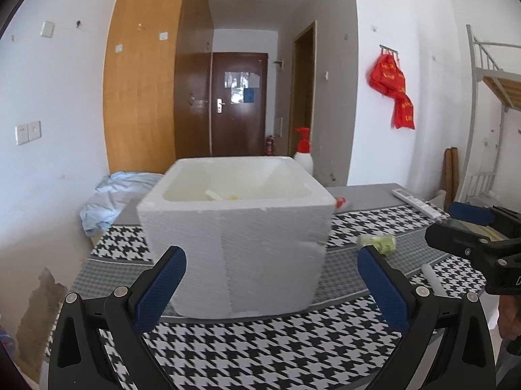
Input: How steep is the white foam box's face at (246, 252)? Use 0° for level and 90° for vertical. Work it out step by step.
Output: Normal (right, down, forward): [0.14, 0.41, -0.90]
Up: [0.02, -0.91, -0.41]
Result: 90 degrees
